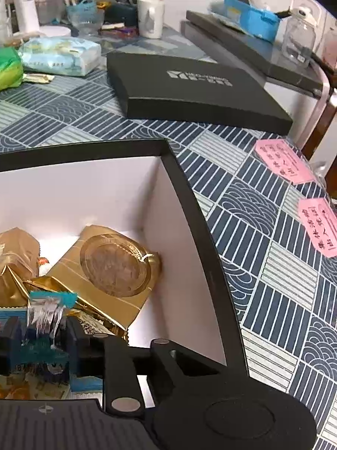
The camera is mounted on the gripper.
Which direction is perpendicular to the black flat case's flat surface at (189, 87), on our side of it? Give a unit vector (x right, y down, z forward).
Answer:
(0.25, -0.56, -0.79)
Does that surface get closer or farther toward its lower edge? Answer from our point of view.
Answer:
Closer.
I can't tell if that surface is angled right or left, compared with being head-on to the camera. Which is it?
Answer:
Right.
